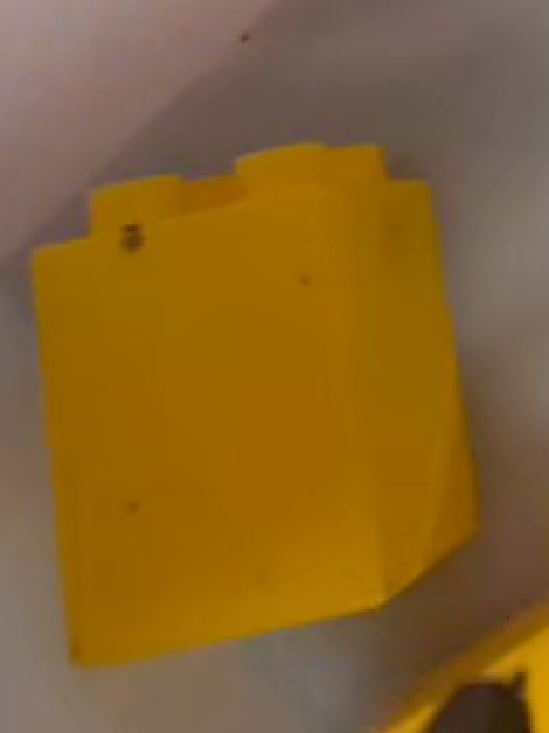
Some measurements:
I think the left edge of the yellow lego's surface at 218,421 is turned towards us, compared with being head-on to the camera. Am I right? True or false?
false
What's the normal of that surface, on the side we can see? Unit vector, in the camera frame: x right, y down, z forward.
x=-0.39, y=0.09, z=-0.92
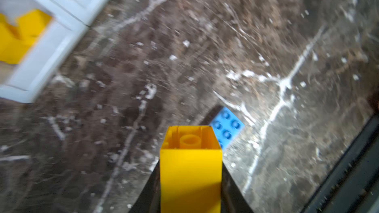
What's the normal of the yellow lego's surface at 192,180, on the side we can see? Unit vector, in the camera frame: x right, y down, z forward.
x=0.02, y=0.22, z=-0.97
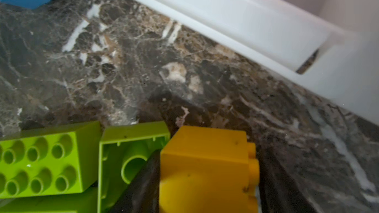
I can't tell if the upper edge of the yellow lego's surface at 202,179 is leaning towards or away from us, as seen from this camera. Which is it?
towards
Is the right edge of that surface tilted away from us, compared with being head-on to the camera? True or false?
false
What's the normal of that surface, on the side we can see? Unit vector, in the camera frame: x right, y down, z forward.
x=-0.20, y=0.23, z=-0.95
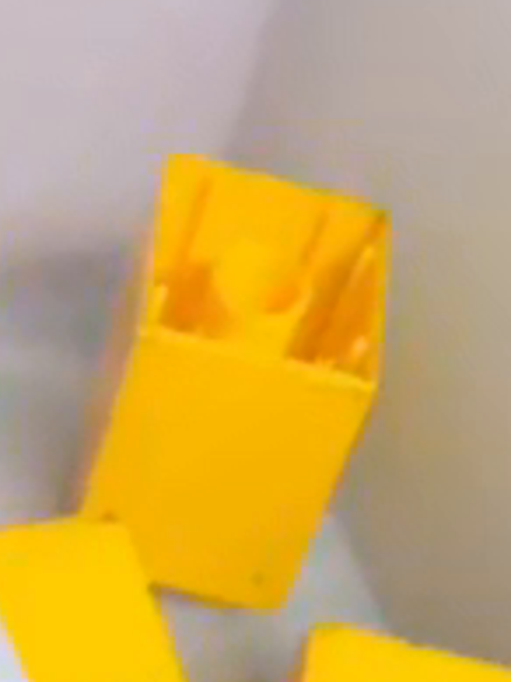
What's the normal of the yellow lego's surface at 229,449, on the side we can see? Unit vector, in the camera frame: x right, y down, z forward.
x=0.02, y=0.59, z=-0.80
